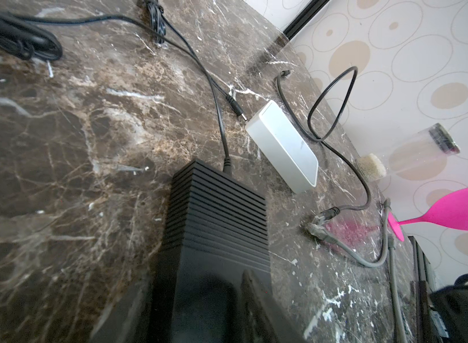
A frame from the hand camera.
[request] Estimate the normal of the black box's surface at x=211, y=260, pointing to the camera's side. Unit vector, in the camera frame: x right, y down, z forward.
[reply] (0.68, -0.43, -0.59)
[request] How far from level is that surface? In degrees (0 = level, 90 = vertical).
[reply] 1°
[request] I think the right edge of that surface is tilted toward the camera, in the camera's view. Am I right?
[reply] no
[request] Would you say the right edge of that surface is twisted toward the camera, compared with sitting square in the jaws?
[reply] no
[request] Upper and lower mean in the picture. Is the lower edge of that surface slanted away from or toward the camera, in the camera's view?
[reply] toward
